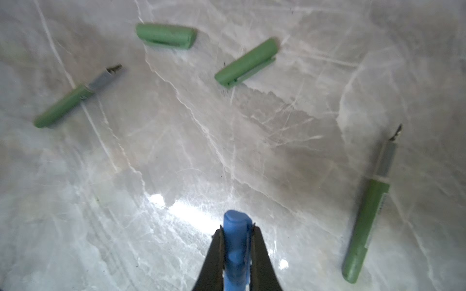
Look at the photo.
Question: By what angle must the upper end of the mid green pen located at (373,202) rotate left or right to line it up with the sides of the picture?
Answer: turn it 17° left

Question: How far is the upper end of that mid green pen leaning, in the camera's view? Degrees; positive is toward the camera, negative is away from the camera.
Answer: 5

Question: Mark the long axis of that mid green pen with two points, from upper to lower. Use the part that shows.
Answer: (397,124) and (348,282)

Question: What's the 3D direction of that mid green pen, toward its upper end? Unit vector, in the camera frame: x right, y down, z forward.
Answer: (0.29, -0.96, -0.03)

